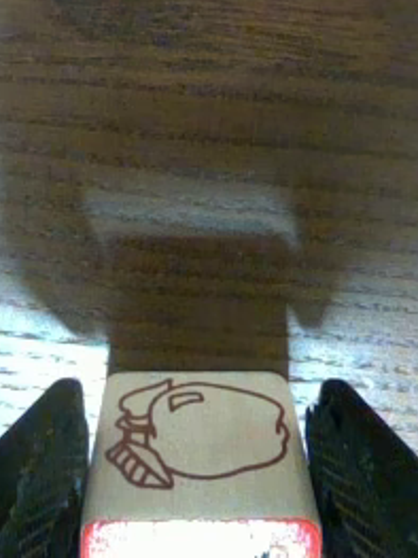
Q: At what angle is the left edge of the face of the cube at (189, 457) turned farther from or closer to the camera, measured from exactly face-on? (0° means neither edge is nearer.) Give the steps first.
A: Normal (right, down, forward): x=-0.02, y=-0.87, z=-0.49
Result: 2° farther
